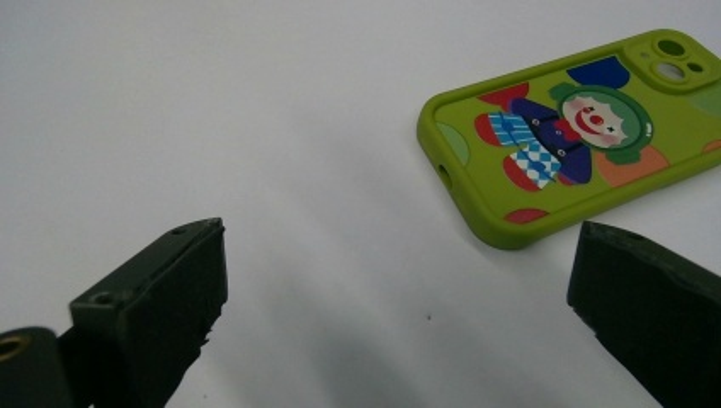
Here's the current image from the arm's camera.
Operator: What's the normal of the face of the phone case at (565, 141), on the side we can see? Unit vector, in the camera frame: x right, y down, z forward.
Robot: [0.01, -0.48, -0.88]
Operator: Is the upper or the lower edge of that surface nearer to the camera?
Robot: Lower.
